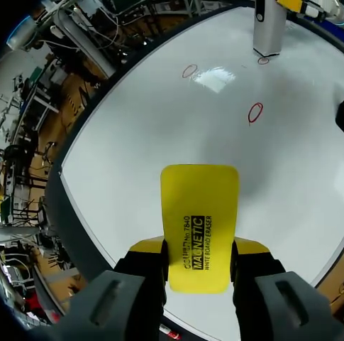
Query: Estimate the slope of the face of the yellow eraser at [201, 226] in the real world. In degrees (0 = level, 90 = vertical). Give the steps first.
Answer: Normal (right, down, forward): (-0.18, -0.03, -0.98)
Up: (-0.34, -0.18, -0.92)
Result: 14 deg
